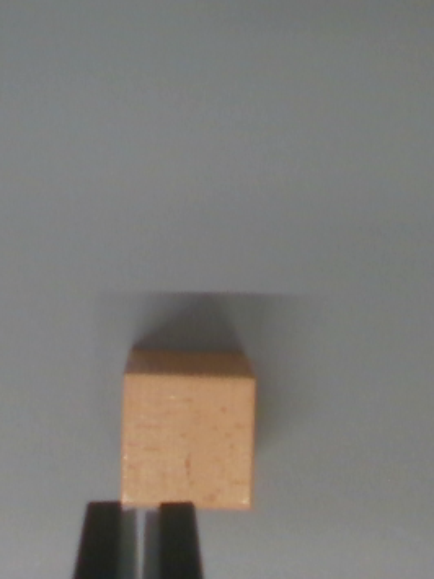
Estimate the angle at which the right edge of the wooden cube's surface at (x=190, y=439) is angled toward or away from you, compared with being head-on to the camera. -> Away from me by 2 degrees.
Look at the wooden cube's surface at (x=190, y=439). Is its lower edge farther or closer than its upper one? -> Farther.
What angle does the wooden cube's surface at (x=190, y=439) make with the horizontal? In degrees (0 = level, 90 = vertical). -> 1 degree.
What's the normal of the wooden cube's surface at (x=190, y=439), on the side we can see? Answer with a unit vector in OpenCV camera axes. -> x=0.05, y=0.12, z=-0.99
